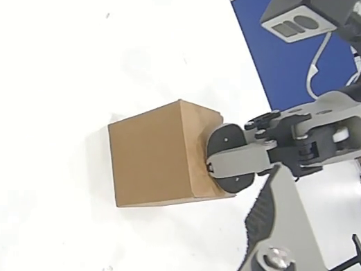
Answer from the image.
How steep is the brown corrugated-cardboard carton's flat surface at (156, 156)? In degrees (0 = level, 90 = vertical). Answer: 85 deg
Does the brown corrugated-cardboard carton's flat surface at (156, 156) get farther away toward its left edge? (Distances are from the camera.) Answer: Yes
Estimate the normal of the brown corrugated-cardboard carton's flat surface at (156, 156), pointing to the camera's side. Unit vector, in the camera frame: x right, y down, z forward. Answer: x=-0.44, y=-0.11, z=-0.89
